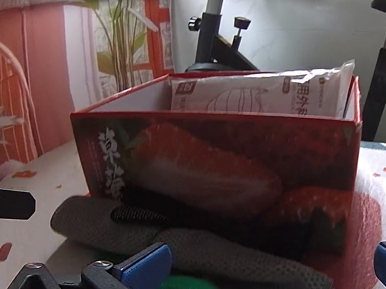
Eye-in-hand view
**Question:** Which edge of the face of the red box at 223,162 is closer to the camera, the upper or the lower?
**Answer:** Upper.

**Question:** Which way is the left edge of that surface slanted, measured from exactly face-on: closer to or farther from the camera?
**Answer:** Farther.

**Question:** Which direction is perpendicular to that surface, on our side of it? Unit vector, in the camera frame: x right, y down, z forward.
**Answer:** (-0.47, 0.35, -0.81)

